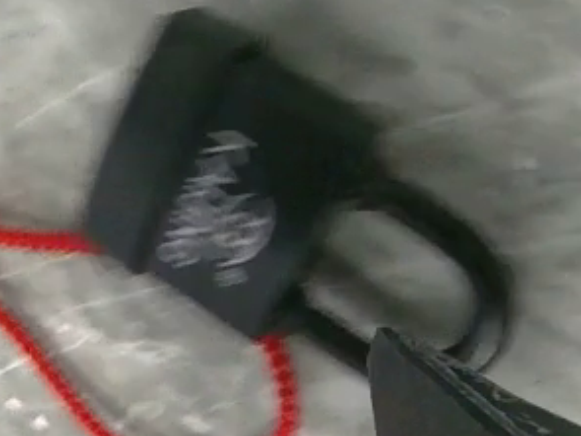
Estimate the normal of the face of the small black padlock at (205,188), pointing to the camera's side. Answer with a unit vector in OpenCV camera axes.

[-0.38, 0.32, -0.87]

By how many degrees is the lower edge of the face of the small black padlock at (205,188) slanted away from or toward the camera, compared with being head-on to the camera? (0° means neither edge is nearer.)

away from the camera by 19 degrees

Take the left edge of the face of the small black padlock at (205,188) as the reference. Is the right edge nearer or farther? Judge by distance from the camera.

nearer

